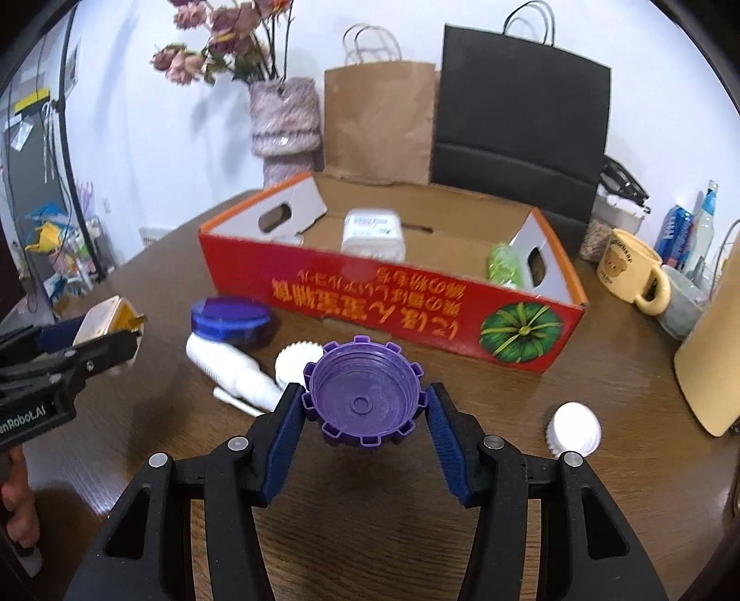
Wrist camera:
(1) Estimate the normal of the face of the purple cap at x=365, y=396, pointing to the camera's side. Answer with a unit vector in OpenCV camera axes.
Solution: [-0.01, -0.67, -0.74]
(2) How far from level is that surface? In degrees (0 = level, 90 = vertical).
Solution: 10 deg
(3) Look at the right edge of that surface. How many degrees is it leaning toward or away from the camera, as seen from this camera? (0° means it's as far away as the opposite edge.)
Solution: toward by 1 deg
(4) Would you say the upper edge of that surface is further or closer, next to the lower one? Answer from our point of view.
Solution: further
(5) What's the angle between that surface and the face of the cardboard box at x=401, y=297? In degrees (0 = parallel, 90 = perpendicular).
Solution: 83 deg
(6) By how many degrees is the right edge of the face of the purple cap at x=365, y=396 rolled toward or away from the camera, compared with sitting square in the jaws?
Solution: toward by 1 deg
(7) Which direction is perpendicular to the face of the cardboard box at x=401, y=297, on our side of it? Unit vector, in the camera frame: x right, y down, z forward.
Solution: [-0.32, 0.61, -0.72]
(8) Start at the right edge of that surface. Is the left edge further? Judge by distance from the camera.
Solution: yes
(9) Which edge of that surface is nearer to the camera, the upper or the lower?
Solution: upper
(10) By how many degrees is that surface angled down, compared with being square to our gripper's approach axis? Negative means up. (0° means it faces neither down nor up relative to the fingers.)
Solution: 29
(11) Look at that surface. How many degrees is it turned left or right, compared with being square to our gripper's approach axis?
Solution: left by 22 deg
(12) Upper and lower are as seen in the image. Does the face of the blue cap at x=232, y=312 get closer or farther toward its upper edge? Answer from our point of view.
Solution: farther
